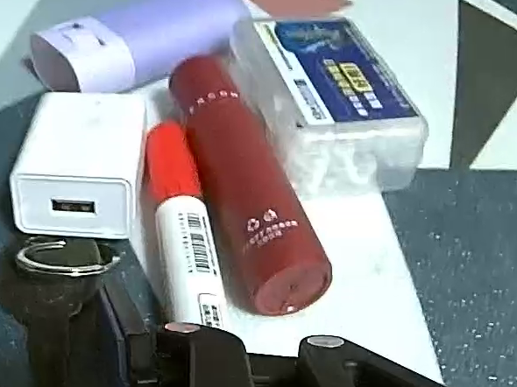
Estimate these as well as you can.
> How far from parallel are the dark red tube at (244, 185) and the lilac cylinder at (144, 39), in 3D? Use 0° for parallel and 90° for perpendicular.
64 deg
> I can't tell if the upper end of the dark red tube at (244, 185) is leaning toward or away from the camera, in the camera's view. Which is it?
away from the camera
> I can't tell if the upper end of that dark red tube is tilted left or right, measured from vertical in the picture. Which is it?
left
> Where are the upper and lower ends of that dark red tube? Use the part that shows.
(192, 57) and (291, 314)
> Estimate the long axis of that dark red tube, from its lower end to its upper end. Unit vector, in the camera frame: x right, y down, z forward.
x=-0.29, y=-0.70, z=0.66
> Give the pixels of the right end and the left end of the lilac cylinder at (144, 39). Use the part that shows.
(252, 0) and (37, 79)
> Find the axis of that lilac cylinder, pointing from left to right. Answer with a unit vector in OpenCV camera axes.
x=0.72, y=-0.40, z=0.56
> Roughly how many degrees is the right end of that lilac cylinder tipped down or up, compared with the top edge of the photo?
20 deg up
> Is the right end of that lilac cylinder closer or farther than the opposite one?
farther
